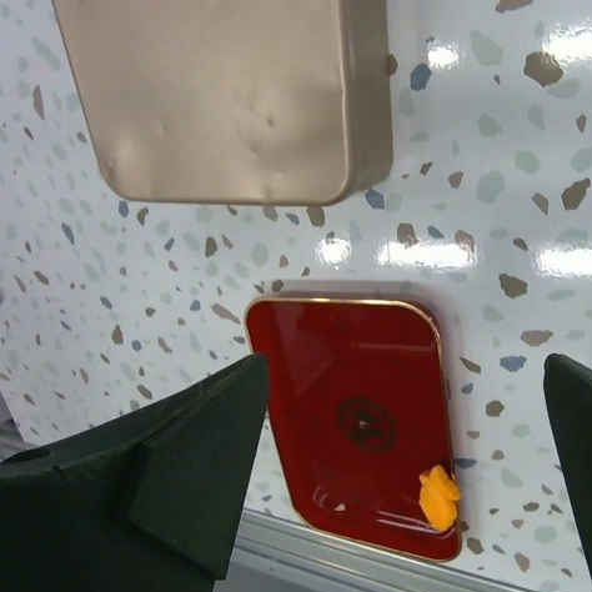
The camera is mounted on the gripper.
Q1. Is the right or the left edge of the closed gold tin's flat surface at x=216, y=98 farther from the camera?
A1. the left edge

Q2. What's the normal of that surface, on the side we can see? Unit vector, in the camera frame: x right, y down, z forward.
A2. x=-0.52, y=0.36, z=-0.78

